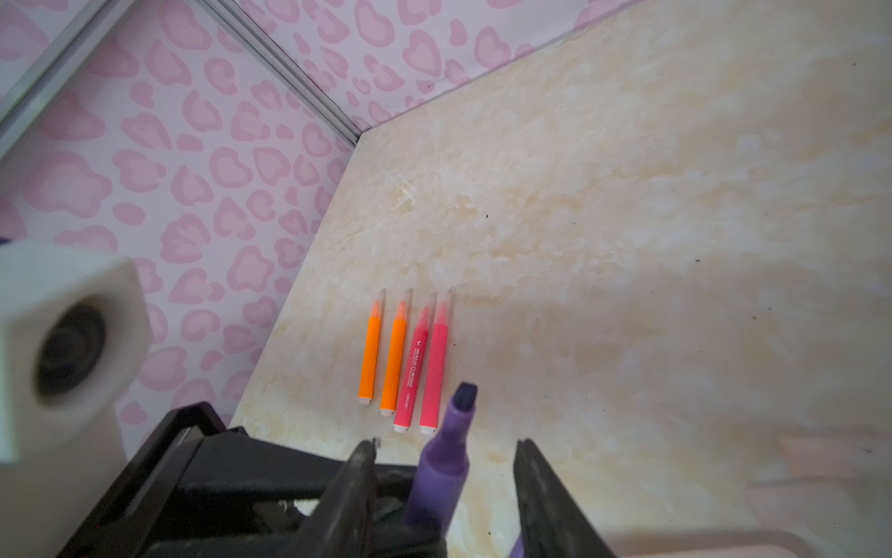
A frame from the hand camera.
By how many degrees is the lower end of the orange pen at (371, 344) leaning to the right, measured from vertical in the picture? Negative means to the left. -8
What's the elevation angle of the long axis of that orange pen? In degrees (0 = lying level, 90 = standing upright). 2°
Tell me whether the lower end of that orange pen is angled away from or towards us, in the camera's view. towards
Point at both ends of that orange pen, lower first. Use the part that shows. (363, 404) and (379, 288)
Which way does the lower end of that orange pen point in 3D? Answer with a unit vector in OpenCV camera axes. (-0.01, 0.83, -0.55)
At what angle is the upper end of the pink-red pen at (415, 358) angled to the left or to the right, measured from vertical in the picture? 12° right
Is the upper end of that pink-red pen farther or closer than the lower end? farther
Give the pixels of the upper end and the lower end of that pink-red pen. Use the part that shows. (430, 292) and (399, 432)
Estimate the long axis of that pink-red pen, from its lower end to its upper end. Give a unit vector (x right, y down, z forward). (0.19, -0.89, 0.41)
